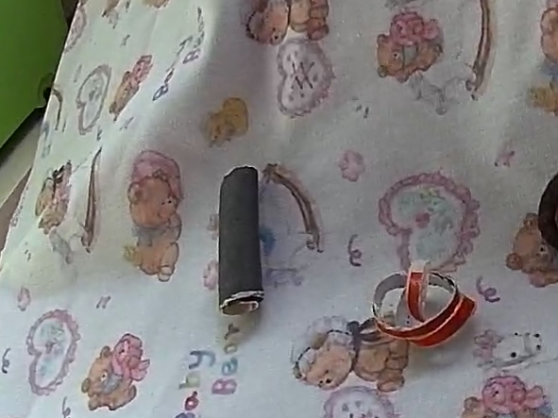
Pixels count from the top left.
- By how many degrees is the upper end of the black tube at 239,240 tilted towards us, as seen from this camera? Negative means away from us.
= -26
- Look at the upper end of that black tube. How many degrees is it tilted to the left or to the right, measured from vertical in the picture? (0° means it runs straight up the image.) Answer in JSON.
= {"direction": "left", "degrees": 1}
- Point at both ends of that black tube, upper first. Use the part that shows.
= 240,165 and 242,315
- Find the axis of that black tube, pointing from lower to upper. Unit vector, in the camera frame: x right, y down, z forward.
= x=-0.04, y=-0.88, z=0.48
